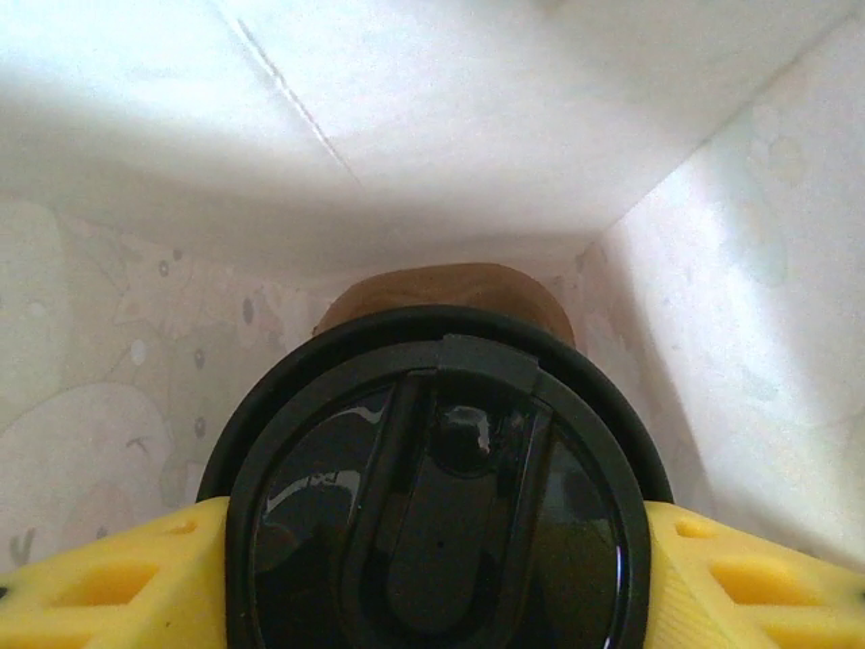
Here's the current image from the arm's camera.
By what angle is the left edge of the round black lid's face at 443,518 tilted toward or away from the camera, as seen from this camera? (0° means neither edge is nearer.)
Toward by 1 deg.
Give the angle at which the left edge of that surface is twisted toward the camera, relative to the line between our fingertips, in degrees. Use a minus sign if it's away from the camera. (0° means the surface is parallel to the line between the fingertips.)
1
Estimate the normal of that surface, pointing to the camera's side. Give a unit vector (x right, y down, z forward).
(0.00, -0.19, -0.98)
